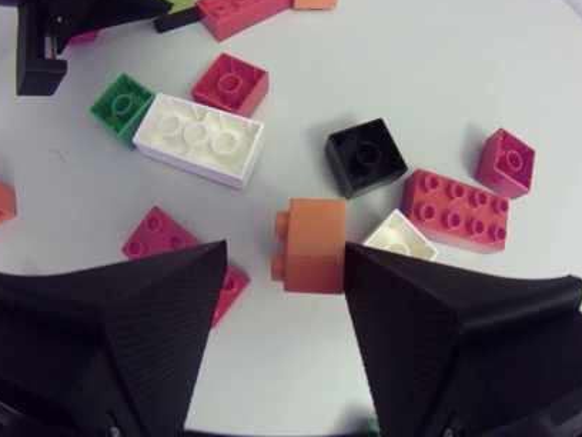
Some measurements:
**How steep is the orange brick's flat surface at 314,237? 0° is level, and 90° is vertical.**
3°

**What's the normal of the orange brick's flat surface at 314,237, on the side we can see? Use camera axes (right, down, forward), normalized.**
x=0.06, y=-0.15, z=-0.99

